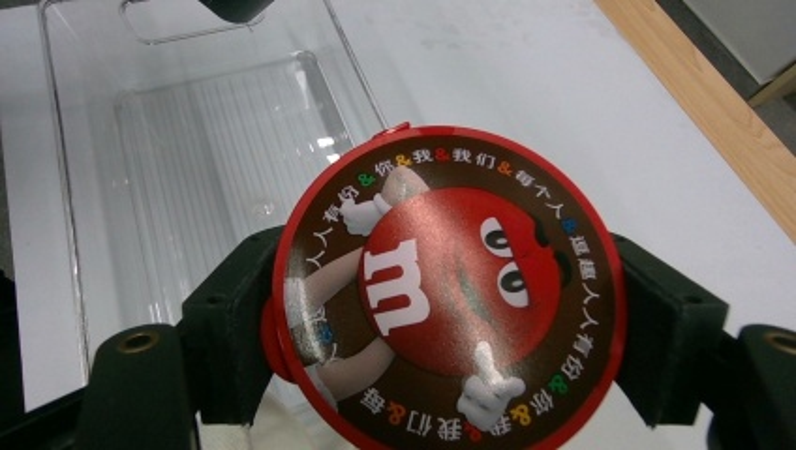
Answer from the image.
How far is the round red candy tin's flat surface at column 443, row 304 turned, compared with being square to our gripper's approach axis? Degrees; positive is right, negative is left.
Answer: 2
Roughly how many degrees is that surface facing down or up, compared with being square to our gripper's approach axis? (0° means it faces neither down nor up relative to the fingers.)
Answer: 32° up
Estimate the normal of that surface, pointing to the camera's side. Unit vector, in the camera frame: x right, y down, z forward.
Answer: (0.03, -0.26, -0.97)
